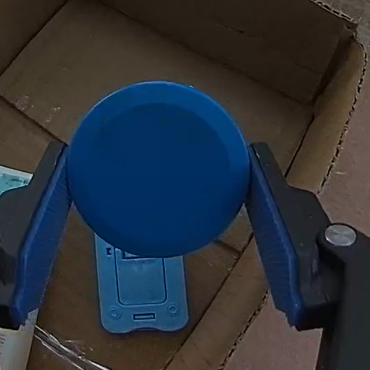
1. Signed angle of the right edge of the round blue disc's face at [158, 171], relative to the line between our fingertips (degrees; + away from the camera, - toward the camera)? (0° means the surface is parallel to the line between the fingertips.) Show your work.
Normal (right, down, forward): x=0.04, y=0.22, z=-0.97
Line between the fingertips: x=1.00, y=-0.01, z=0.07
Result: -2
